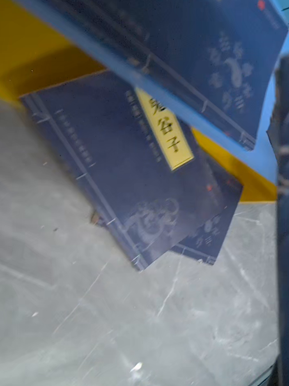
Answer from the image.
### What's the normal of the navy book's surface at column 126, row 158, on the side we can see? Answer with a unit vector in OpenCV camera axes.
x=0.47, y=0.14, z=-0.87

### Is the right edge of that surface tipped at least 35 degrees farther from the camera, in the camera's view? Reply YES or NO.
NO

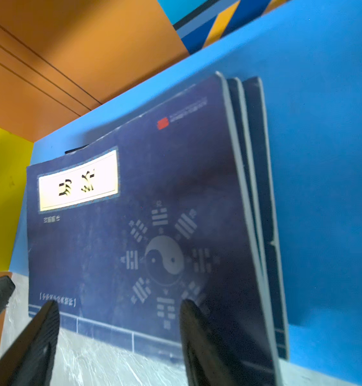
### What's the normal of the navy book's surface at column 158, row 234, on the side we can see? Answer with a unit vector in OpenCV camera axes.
x=-0.43, y=-0.14, z=-0.89

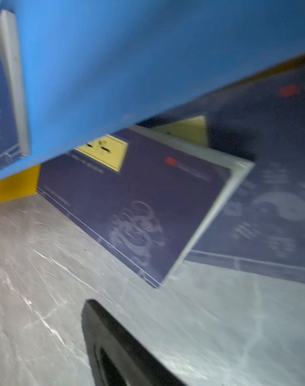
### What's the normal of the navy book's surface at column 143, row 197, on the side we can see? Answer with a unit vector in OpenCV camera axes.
x=-0.47, y=0.23, z=-0.85

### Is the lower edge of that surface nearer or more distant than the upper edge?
More distant.

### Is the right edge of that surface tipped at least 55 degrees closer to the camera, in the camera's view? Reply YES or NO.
NO

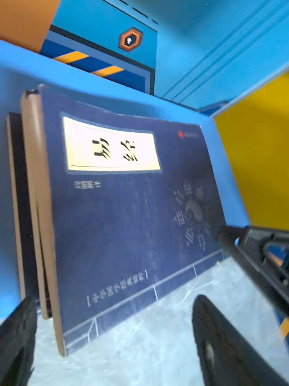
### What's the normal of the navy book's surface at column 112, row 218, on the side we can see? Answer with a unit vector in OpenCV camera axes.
x=0.72, y=-0.22, z=-0.66

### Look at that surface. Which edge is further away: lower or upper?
Upper.

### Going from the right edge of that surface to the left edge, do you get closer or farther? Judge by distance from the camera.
Closer.

